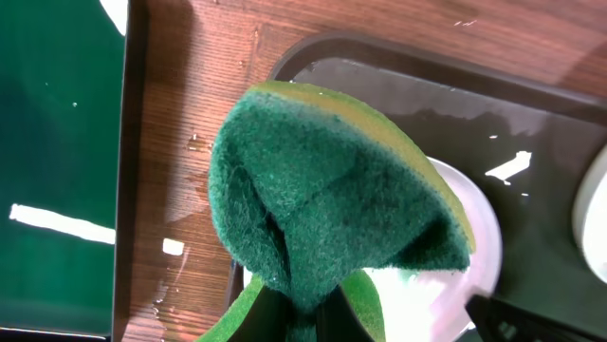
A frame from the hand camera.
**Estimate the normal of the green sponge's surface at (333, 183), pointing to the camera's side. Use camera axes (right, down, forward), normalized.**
(0.02, 0.26, -0.96)

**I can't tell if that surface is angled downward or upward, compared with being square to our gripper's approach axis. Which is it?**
up

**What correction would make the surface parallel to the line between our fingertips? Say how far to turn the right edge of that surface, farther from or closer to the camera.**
turn it closer to the camera by 1°

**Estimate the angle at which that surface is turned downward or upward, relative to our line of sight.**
down by 18°

